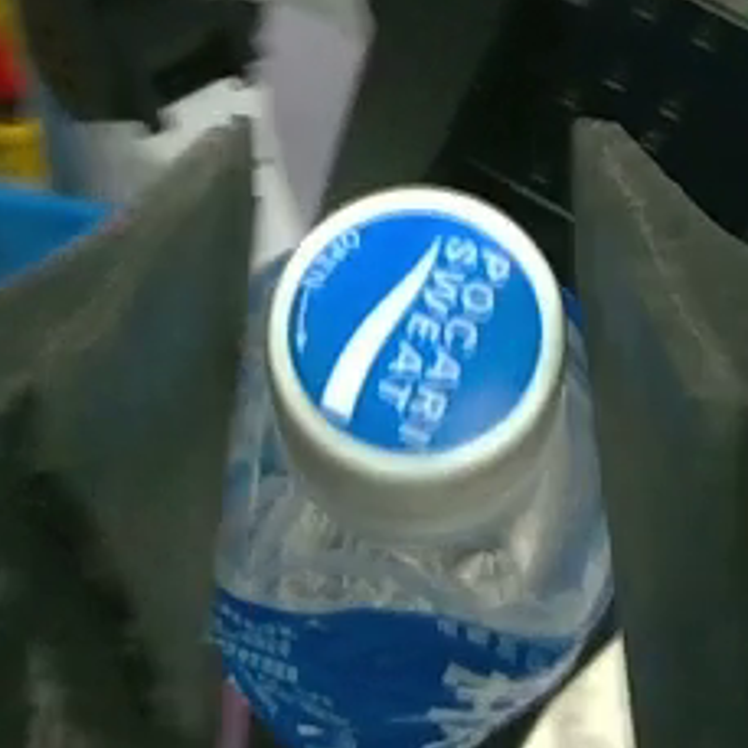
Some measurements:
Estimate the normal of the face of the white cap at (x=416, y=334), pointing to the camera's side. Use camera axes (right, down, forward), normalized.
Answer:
[-0.08, -0.22, -0.97]
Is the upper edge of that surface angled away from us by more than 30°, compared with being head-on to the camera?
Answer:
no
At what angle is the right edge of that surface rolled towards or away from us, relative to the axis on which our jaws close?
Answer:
0°
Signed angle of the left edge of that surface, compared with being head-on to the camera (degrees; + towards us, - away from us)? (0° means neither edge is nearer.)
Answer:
-3
